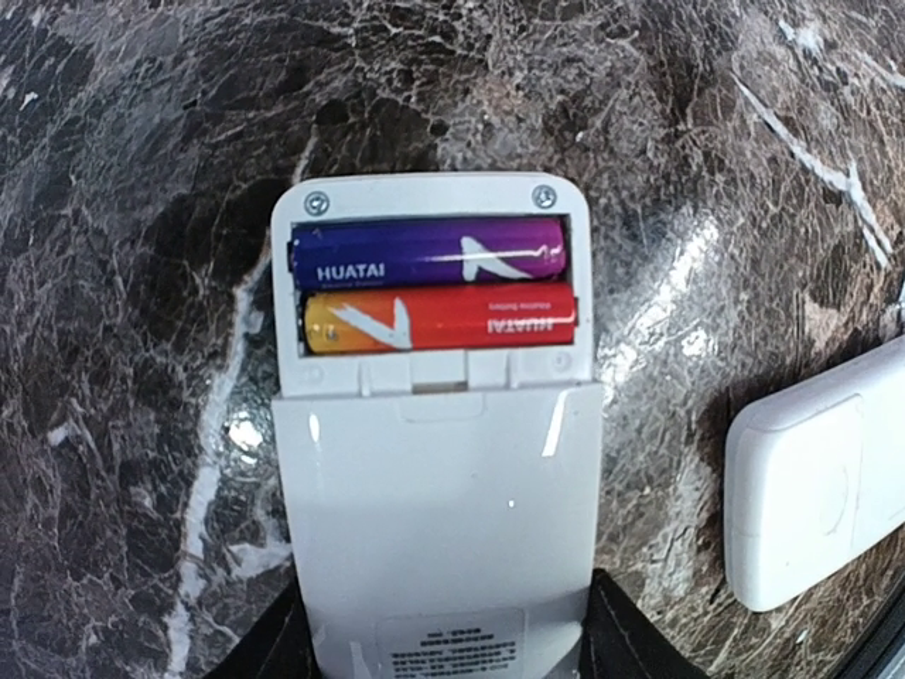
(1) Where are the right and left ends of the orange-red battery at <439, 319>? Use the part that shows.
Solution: <575, 313> and <303, 325>
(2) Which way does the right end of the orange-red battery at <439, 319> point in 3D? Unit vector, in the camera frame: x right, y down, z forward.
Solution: [1.00, -0.05, 0.08]
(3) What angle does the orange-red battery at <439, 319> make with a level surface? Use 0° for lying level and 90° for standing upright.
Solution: 1 degree
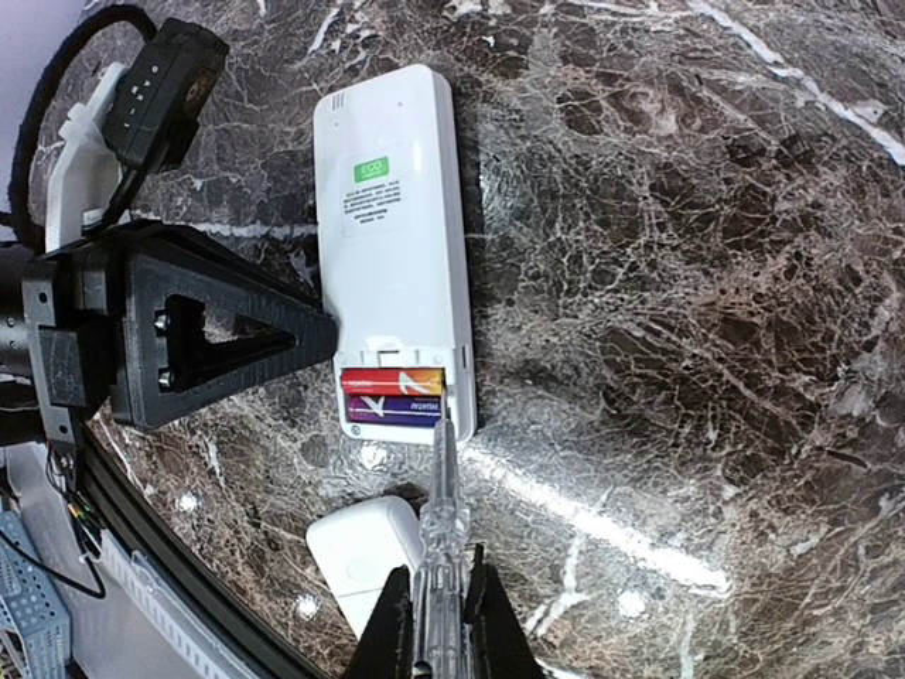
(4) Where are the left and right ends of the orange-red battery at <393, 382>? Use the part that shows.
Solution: <342, 382> and <443, 382>
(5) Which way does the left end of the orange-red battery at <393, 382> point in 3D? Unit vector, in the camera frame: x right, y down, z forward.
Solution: [-0.92, 0.04, 0.40]
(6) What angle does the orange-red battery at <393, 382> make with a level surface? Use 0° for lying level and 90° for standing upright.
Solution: 1 degree
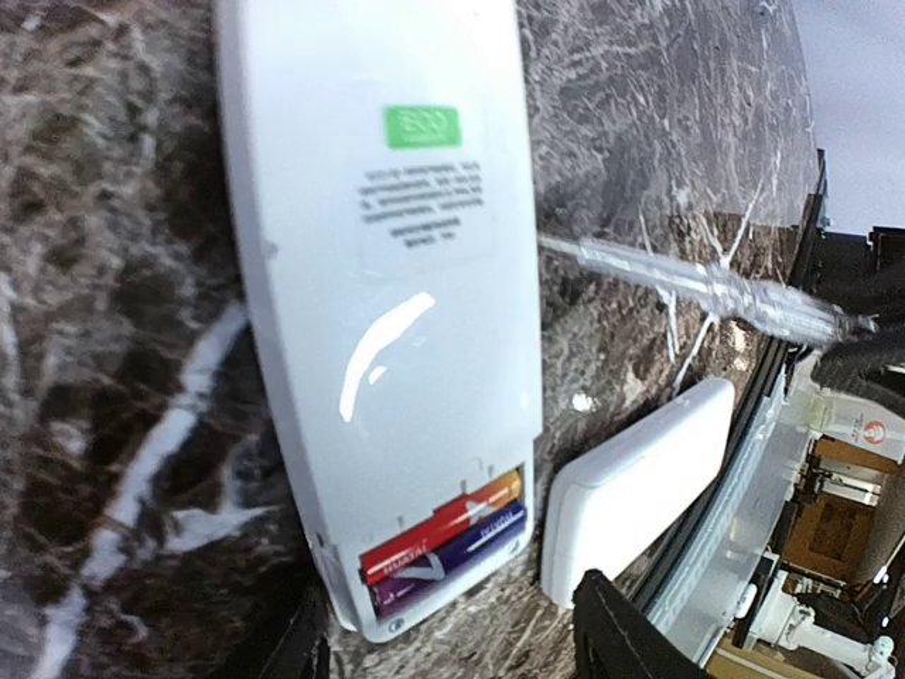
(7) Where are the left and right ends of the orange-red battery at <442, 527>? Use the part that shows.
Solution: <360, 573> and <521, 478>
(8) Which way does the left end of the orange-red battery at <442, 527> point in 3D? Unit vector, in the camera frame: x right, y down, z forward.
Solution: [-0.77, 0.29, -0.56]
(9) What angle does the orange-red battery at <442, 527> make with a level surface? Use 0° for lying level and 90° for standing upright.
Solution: 2 degrees
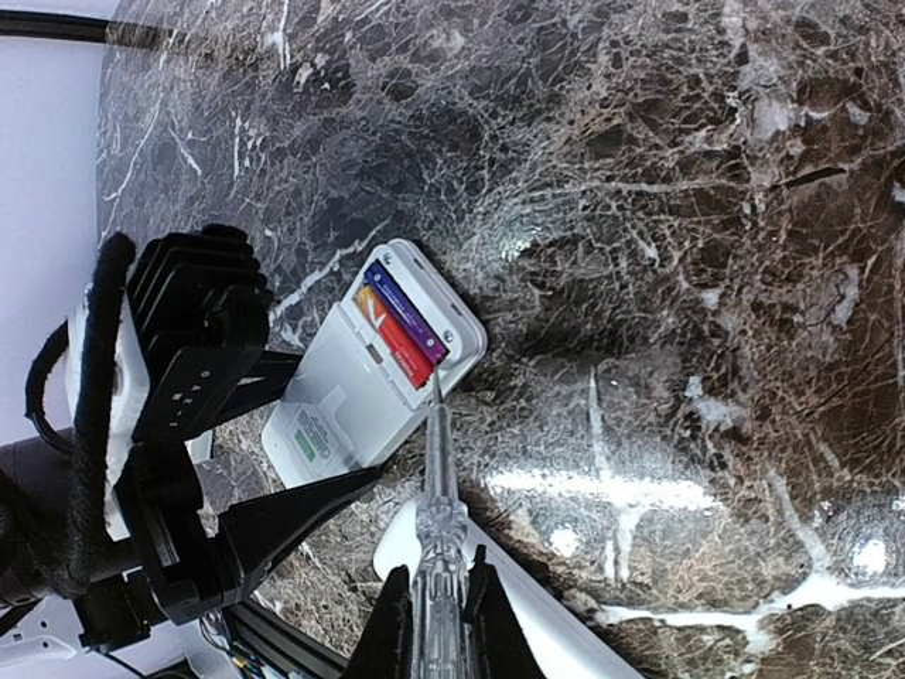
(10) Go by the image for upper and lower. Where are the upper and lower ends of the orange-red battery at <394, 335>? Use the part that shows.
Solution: <359, 289> and <429, 381>
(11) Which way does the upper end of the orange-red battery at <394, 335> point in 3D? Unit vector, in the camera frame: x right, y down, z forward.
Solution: [-0.60, -0.74, 0.30]
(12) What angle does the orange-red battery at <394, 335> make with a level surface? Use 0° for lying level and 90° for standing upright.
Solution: 2 degrees
